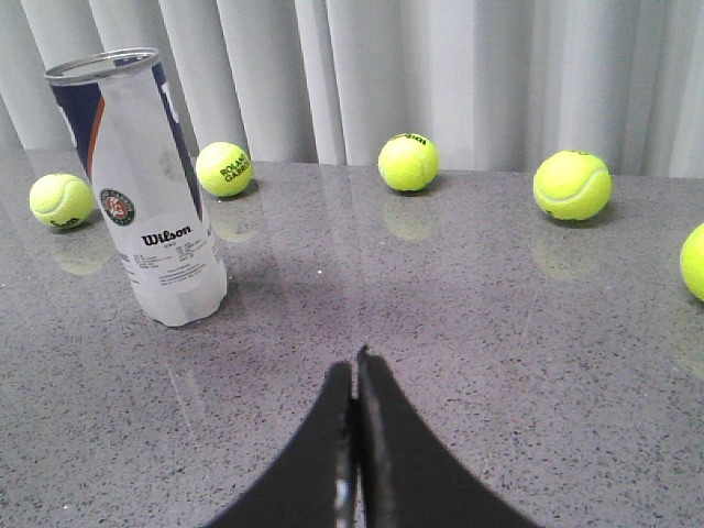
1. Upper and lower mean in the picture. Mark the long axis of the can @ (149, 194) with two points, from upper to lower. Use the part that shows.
(101, 53) and (192, 321)
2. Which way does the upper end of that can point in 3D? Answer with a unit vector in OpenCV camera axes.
(-0.09, -0.82, -0.57)
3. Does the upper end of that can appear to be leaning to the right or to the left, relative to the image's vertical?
left
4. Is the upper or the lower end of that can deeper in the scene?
lower
